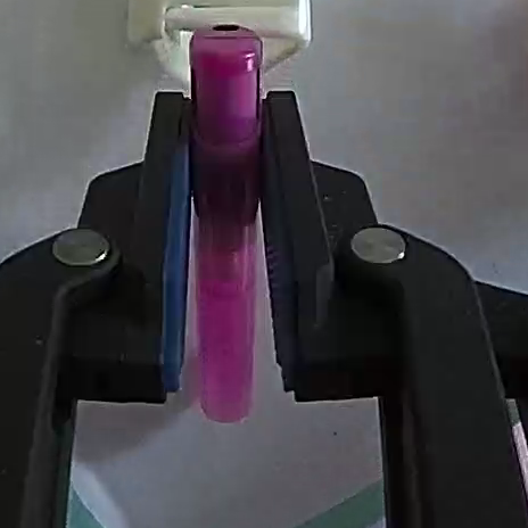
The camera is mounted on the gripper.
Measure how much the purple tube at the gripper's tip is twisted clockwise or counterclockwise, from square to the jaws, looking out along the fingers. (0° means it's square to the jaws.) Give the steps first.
Ends: upper x=224, y=26; lower x=231, y=421
Axis, lower to upper (right, down, forward): x=0.00, y=-0.83, z=-0.56
Fingers: x=-0.07, y=-0.67, z=0.74
Result: counterclockwise by 2°
